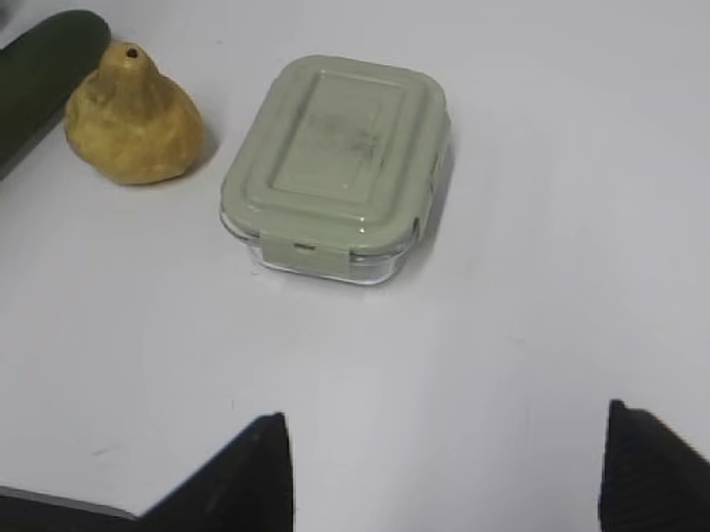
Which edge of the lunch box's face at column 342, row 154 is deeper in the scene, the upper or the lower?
the upper edge

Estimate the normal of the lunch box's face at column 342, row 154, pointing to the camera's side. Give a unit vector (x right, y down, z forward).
x=-0.03, y=-0.58, z=-0.81

